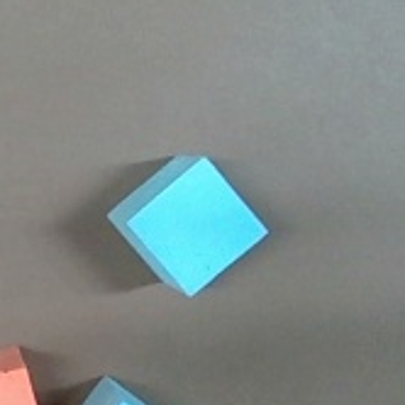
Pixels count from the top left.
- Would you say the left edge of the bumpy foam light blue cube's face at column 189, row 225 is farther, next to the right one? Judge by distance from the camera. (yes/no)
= No
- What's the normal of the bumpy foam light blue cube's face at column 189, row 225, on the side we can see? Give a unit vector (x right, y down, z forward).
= (0.29, 0.08, -0.95)
